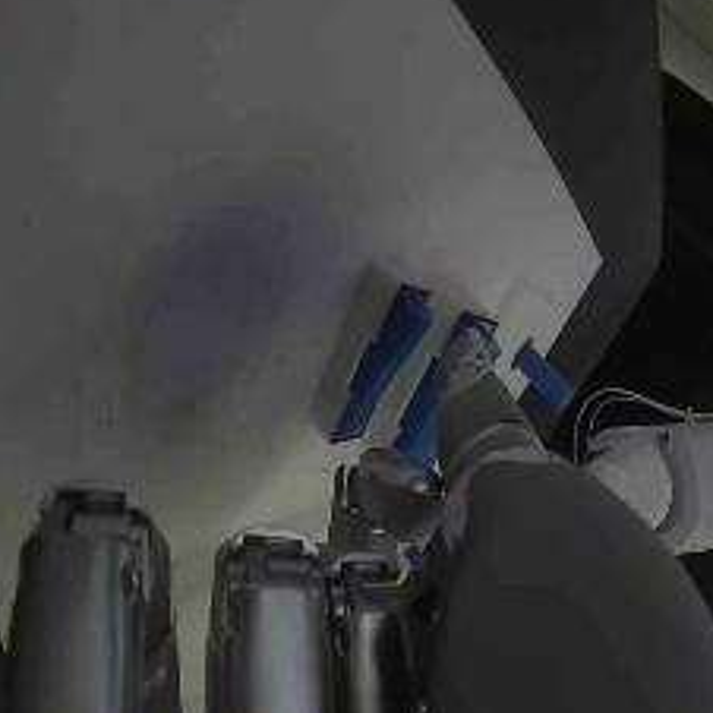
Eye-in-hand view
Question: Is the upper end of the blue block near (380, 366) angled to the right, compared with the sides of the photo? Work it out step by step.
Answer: Ends: upper (422, 287); lower (338, 445)
Result: yes

